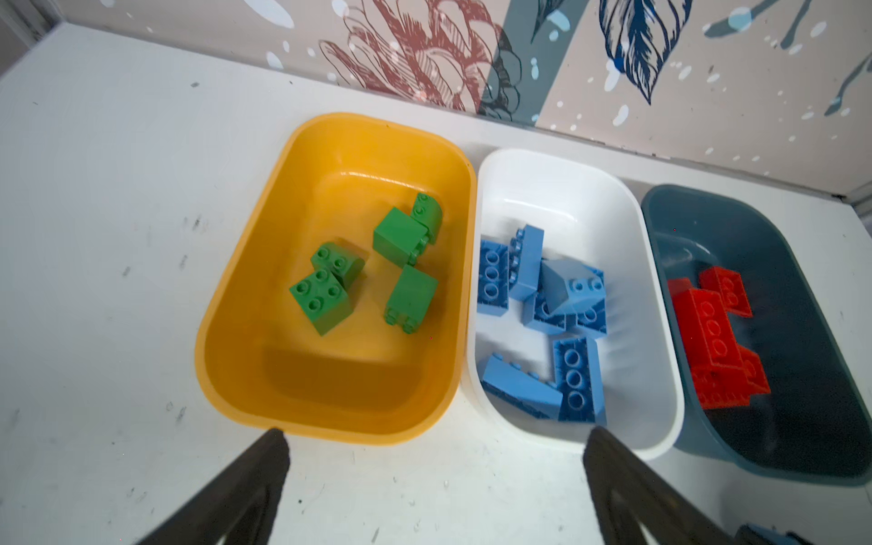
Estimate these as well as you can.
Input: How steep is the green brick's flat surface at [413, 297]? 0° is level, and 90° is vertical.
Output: 1°
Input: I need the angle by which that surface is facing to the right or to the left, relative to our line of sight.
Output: 7° to the right
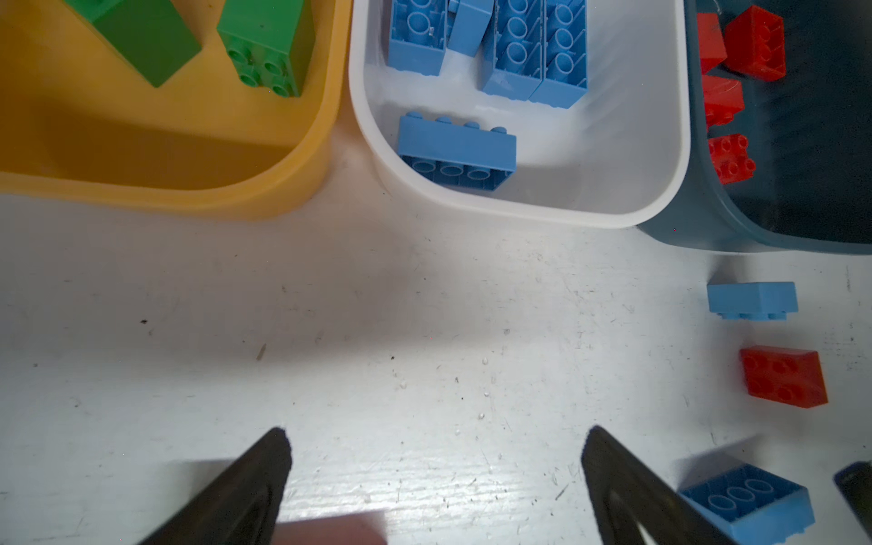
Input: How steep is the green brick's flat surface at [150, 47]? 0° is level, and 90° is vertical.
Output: 90°
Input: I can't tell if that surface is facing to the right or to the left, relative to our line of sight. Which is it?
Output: To the right
